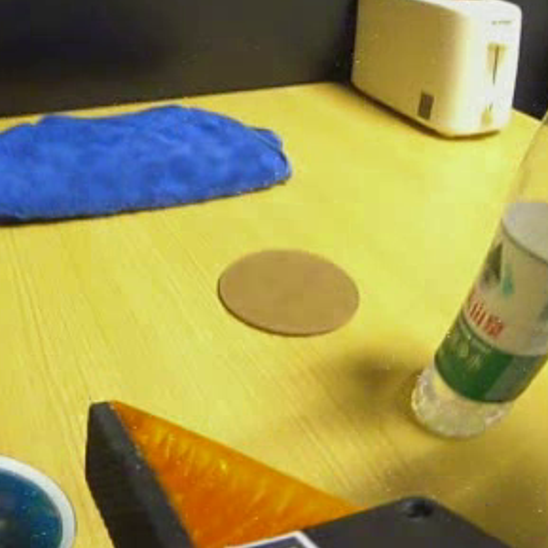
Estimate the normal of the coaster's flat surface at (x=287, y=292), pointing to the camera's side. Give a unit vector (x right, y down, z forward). x=0.18, y=-0.78, z=-0.60
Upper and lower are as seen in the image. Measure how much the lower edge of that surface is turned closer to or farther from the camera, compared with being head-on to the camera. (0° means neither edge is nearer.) Closer to the camera by 50 degrees.
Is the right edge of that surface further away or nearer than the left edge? Further away.
